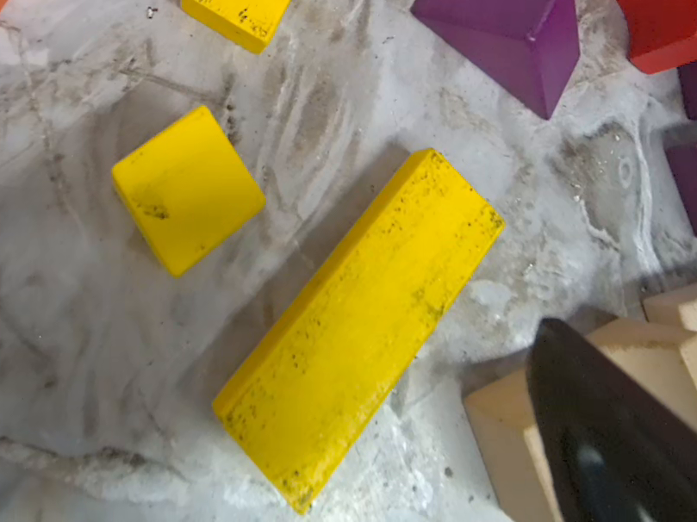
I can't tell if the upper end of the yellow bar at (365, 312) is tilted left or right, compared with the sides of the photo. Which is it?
Right.
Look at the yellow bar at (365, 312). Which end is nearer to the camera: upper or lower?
Lower.
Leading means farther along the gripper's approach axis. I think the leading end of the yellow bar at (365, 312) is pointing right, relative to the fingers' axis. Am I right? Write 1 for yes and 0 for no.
1
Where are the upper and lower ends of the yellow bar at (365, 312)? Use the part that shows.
(464, 175) and (254, 466)
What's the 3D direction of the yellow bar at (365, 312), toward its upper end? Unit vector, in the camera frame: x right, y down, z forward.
x=0.64, y=-0.74, z=0.20
